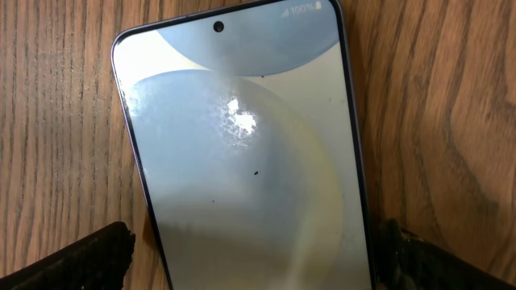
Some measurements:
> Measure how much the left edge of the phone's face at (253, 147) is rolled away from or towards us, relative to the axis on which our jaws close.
Away from us by 4 degrees
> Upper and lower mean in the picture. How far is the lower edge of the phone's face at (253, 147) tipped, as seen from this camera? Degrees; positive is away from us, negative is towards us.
9
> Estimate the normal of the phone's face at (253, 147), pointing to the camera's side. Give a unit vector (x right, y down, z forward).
x=-0.08, y=0.14, z=-0.99
